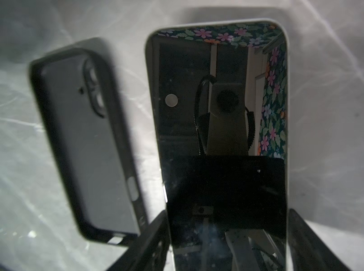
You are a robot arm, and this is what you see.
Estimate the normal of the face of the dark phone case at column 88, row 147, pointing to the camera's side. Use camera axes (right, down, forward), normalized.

x=-0.47, y=0.25, z=-0.85

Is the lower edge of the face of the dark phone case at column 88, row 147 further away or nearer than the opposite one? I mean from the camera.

Further away

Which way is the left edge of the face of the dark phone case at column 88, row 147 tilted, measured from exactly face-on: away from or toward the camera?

Away

